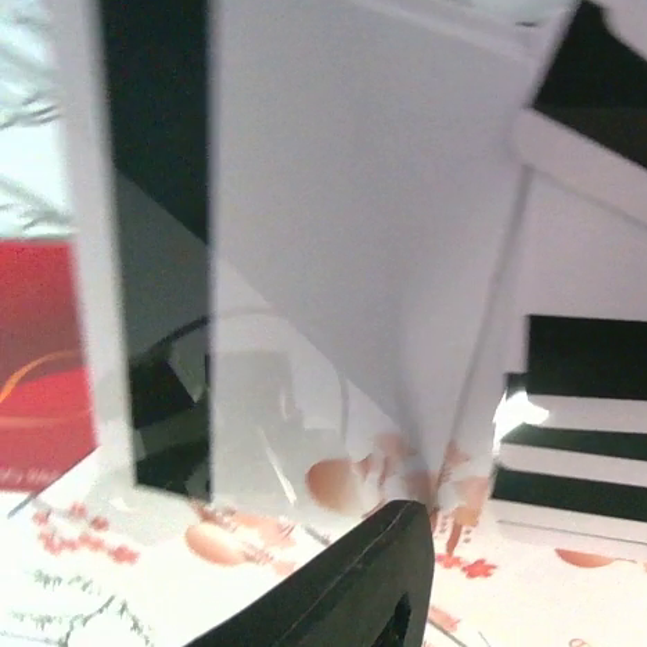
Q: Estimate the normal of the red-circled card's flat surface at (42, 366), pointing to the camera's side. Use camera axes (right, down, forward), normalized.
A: [-0.42, 0.52, -0.75]
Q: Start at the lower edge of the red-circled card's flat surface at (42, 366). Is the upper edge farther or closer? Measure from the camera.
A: Closer
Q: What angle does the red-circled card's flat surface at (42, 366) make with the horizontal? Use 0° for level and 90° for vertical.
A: 4 degrees
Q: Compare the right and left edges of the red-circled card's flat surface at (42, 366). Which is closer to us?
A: The right edge
